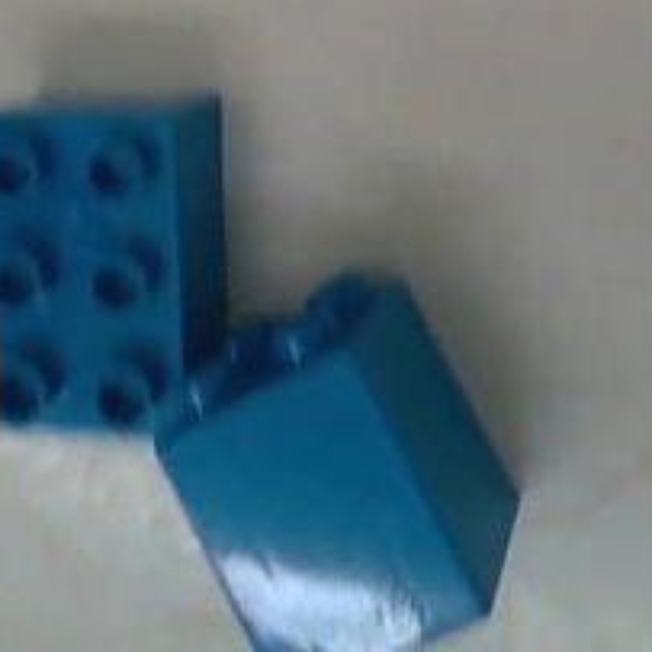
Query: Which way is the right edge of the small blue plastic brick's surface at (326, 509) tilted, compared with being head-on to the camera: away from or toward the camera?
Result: toward the camera
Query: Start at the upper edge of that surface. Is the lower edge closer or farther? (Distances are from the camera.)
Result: farther
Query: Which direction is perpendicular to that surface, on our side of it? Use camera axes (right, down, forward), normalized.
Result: (-0.27, 0.31, -0.91)
